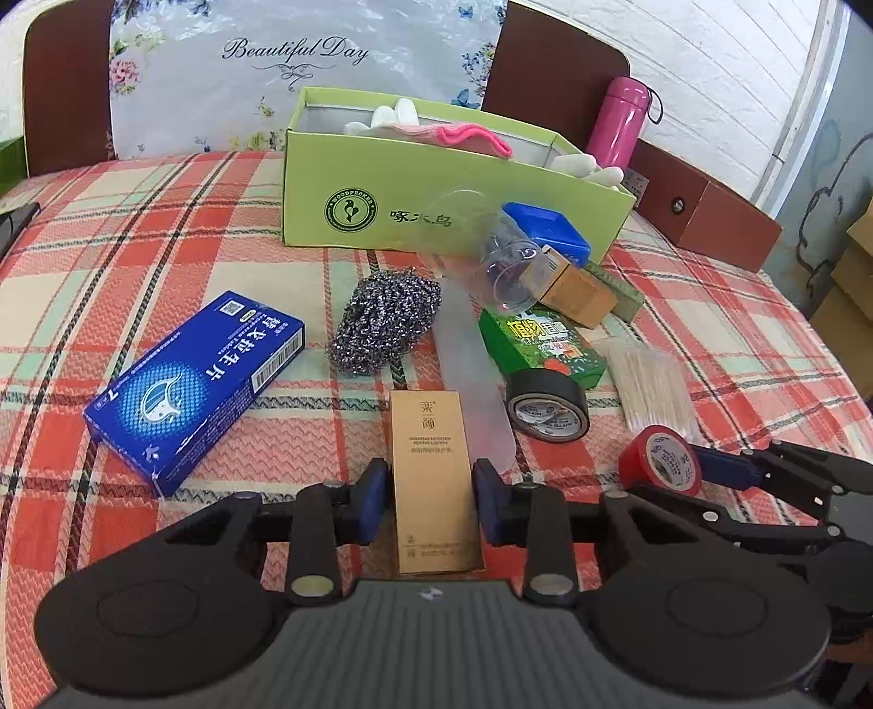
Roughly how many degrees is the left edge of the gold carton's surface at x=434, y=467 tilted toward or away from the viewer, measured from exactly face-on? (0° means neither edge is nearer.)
4° toward the viewer
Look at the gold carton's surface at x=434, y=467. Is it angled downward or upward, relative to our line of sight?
Upward
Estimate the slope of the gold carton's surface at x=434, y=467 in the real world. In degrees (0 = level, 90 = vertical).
10°
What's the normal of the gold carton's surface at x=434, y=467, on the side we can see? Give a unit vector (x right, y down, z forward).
[0.06, -0.71, -0.70]
